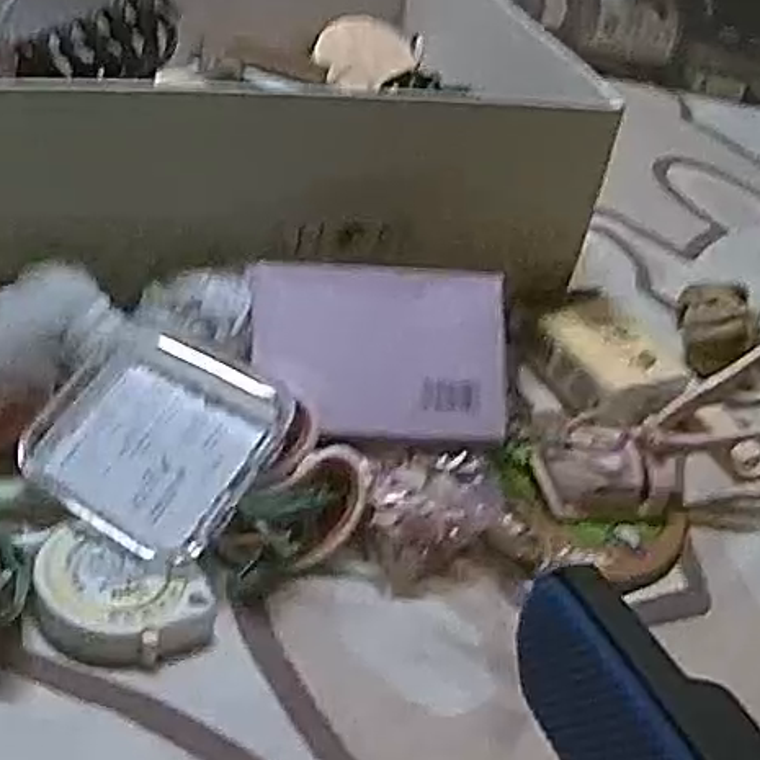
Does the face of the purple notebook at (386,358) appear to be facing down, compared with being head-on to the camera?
no
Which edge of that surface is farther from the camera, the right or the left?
the right edge
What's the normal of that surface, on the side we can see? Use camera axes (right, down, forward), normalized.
[0.15, -0.35, -0.93]
